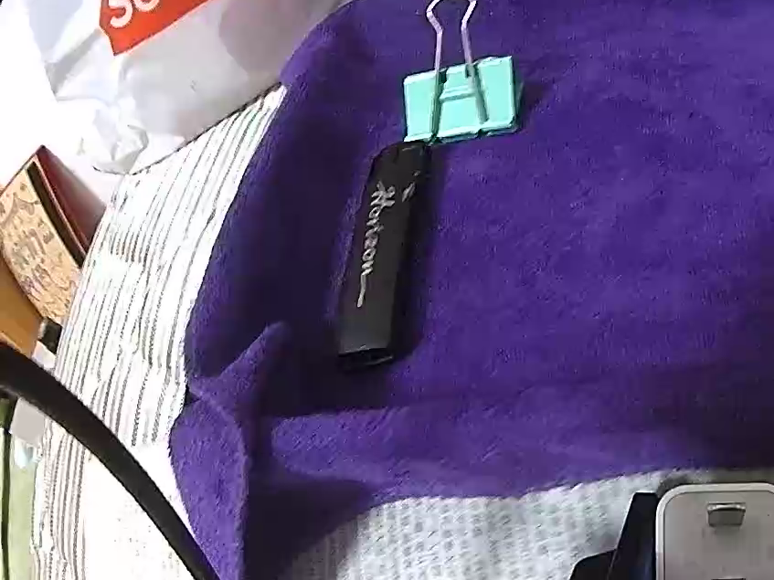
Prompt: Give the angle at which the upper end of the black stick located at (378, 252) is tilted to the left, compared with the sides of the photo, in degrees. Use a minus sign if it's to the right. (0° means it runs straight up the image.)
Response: -12

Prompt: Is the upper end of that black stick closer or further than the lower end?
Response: further

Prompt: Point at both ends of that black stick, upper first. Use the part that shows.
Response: (408, 138) and (359, 369)

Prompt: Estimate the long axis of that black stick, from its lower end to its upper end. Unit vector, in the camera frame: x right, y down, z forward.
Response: (0.14, -0.84, 0.53)

